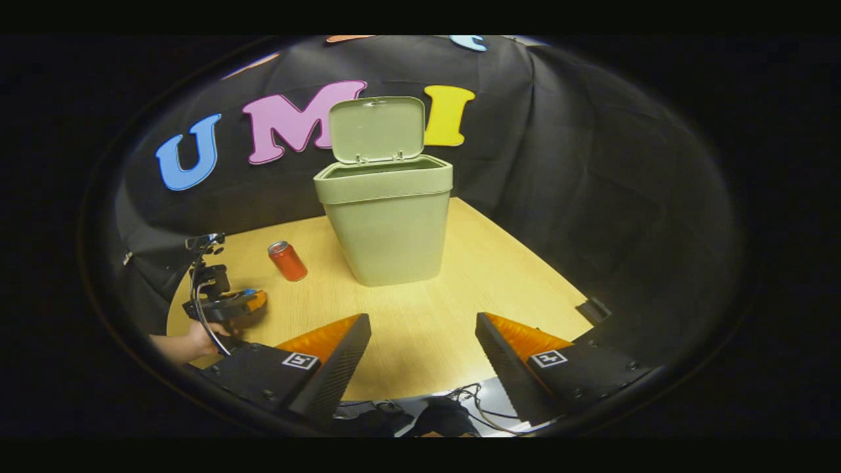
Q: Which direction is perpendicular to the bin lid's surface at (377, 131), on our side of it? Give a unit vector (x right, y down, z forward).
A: [0.27, 0.65, -0.71]
